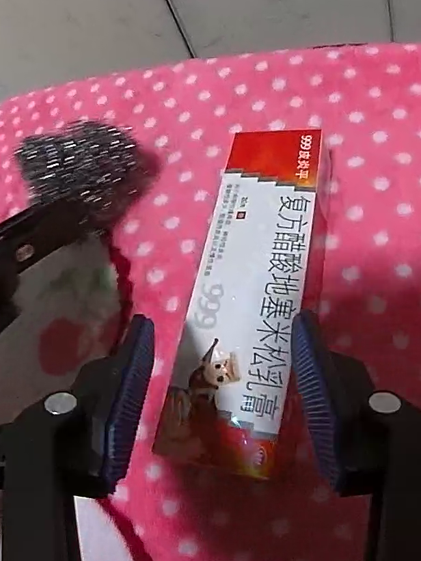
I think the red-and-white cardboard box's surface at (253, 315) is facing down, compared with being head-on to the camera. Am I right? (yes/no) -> No.
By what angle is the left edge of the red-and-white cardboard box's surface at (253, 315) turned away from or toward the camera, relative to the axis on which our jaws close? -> Away from the camera by 18°.
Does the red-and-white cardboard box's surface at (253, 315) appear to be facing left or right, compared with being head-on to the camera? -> Left.
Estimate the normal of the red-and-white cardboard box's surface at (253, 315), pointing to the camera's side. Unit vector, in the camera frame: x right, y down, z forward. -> [-0.33, -0.41, -0.85]
